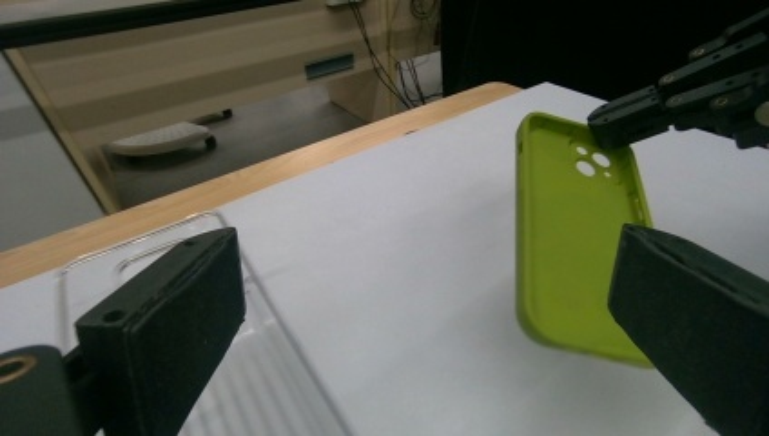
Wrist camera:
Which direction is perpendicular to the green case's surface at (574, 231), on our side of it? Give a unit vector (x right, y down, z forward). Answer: [0.19, -0.55, -0.81]
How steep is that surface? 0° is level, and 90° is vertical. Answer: 23 degrees
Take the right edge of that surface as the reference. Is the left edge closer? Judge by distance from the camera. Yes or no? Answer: yes
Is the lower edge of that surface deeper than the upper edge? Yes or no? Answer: no
